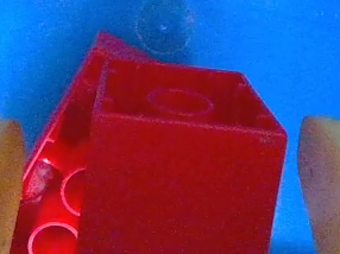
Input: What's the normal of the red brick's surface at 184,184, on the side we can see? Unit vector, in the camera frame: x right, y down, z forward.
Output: x=0.06, y=0.36, z=-0.93
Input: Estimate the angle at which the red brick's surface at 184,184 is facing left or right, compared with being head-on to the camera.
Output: Right by 6 degrees.
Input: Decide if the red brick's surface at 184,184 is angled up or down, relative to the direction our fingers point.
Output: Up.
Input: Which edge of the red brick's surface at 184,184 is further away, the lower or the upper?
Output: Lower.
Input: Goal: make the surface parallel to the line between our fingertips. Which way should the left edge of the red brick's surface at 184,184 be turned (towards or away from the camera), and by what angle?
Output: Turn it away from the camera by 2 degrees.
